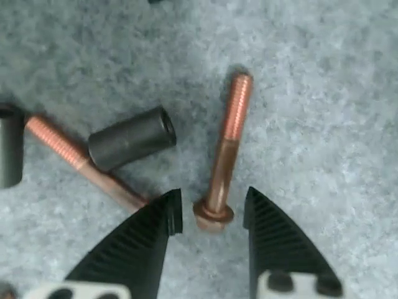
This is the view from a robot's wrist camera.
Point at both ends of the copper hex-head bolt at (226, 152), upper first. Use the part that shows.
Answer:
(246, 73) and (207, 231)
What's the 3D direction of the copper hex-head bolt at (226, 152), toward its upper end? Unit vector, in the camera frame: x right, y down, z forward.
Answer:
(0.19, -0.93, -0.30)
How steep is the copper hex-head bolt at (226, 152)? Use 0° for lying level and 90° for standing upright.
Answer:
6 deg.
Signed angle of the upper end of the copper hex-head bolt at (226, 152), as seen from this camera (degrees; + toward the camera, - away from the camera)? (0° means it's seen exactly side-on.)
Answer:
18
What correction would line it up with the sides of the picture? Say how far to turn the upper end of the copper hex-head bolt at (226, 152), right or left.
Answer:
Turn it left by 14 deg.
